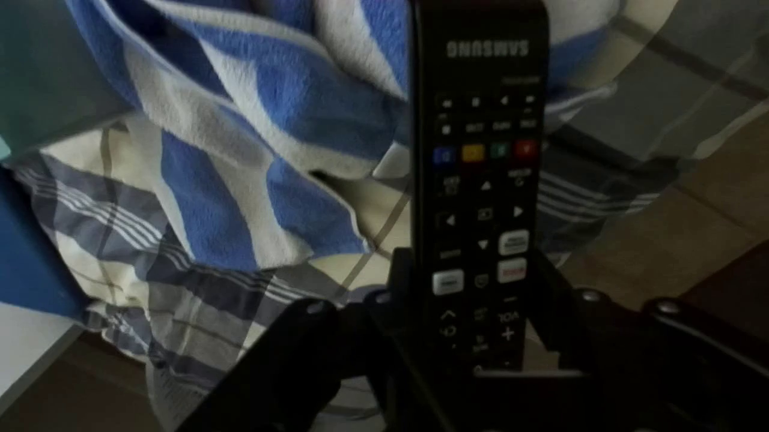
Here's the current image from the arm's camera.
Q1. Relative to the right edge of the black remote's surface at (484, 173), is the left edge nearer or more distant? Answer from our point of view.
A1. nearer

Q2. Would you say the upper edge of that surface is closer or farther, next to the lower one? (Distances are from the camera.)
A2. closer

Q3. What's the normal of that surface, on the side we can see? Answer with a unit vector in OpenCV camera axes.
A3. x=0.25, y=0.29, z=-0.92

